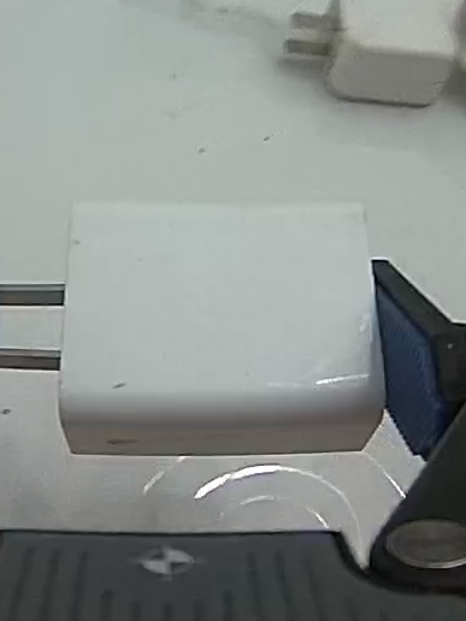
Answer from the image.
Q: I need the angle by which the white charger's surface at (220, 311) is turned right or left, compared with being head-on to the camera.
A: 3 deg right
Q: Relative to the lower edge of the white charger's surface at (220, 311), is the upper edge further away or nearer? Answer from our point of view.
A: Further away
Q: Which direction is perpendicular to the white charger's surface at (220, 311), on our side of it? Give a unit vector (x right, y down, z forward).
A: (0.05, -0.46, -0.89)
